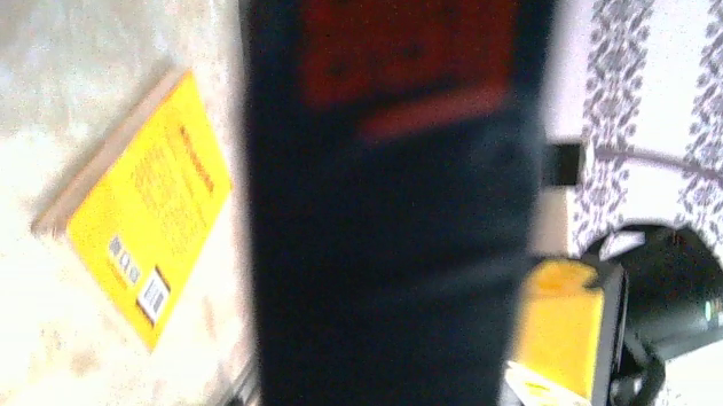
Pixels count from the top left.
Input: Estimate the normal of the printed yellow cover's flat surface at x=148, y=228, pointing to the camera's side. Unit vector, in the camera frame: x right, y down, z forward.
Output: (0.99, 0.02, -0.15)
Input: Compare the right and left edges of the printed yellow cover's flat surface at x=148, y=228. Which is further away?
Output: The right edge
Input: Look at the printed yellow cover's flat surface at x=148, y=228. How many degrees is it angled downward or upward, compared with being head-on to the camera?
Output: Downward by 3°
